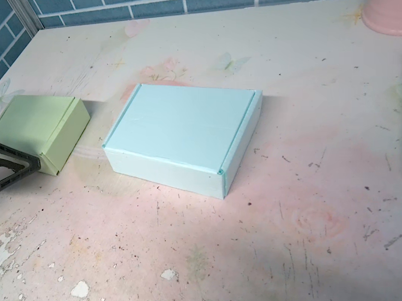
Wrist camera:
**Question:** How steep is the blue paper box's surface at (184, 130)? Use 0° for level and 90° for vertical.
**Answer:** 1 degree

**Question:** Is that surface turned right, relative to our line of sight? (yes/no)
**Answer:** no

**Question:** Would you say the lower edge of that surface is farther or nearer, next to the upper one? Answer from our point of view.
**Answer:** nearer

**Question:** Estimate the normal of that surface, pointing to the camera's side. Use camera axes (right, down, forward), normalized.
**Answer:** [-0.14, -0.63, -0.76]

